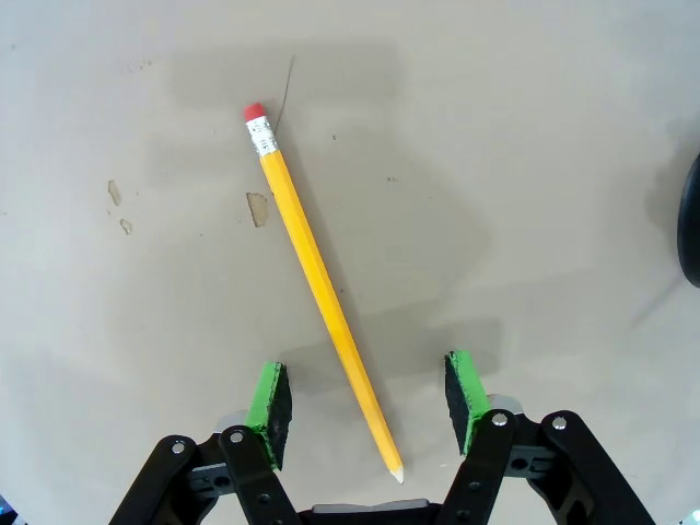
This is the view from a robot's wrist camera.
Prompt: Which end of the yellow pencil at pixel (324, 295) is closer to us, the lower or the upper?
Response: Upper.

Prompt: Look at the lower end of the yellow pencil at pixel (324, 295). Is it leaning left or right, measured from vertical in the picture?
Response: Right.

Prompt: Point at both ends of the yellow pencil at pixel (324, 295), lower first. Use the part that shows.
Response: (401, 482) and (252, 105)

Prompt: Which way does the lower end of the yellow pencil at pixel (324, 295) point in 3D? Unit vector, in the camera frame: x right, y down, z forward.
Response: [0.32, 0.89, 0.32]

